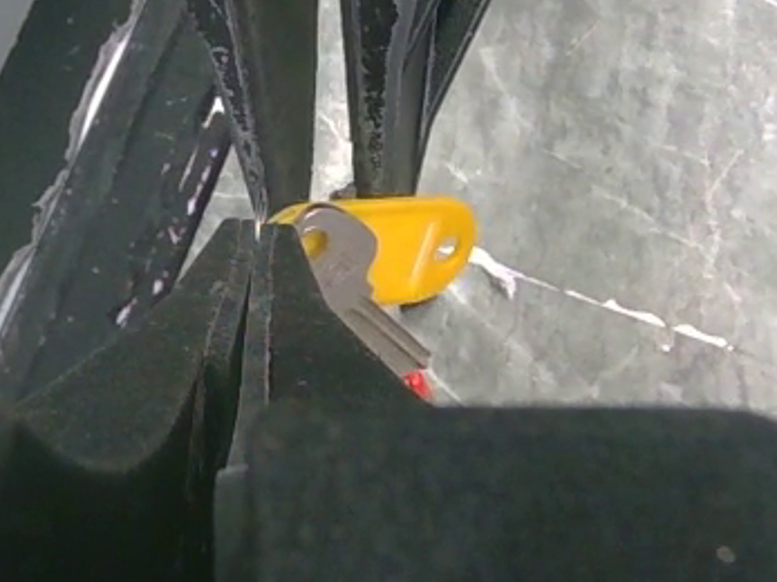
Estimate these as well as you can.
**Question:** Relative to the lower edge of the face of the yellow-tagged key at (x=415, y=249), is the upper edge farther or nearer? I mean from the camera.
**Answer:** nearer

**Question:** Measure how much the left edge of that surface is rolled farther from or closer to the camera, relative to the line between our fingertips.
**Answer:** 36 degrees closer

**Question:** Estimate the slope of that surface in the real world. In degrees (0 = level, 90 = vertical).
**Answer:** 62 degrees

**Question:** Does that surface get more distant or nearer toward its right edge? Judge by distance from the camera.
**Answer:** more distant

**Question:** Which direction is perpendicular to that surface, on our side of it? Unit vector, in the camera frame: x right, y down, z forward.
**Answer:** x=0.64, y=0.44, z=-0.62

